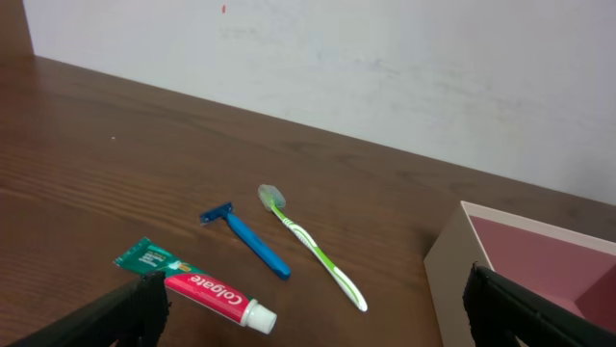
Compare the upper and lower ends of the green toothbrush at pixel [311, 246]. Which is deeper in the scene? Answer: Upper.
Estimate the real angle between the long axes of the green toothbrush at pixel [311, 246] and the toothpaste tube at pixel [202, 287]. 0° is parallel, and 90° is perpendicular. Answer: 26°.
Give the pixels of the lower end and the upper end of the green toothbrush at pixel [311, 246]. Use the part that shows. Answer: [368, 308] and [258, 187]
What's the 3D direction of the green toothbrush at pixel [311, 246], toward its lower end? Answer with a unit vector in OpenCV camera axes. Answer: (0.60, 0.54, -0.59)
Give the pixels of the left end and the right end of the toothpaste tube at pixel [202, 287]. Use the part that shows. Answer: [127, 244] and [272, 327]
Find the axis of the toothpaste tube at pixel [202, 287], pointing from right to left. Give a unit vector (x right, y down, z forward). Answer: (-0.89, -0.34, 0.30)
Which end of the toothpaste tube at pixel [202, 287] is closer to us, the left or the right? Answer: Right.
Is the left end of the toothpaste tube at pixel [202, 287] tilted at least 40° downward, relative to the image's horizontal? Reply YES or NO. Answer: NO
